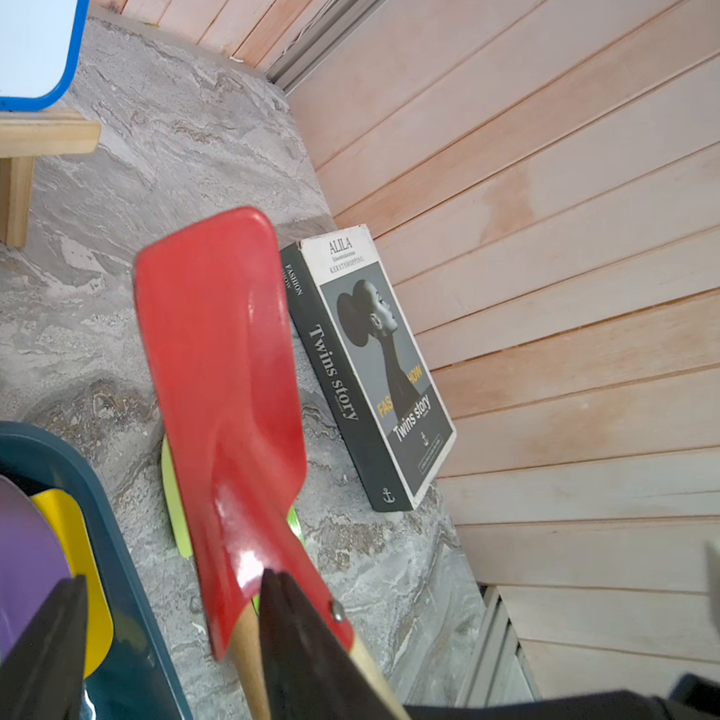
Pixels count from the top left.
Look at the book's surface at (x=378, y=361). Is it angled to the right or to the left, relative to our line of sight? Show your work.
Normal (right, down, forward): (0.84, -0.28, -0.46)
Result: right
